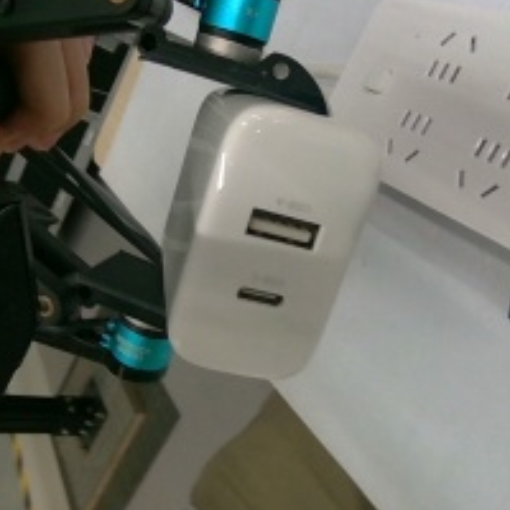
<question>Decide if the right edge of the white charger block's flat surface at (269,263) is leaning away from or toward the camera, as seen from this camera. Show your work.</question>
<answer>Normal (right, down, forward): [0.13, 0.33, -0.93]
Result: Away from the camera</answer>
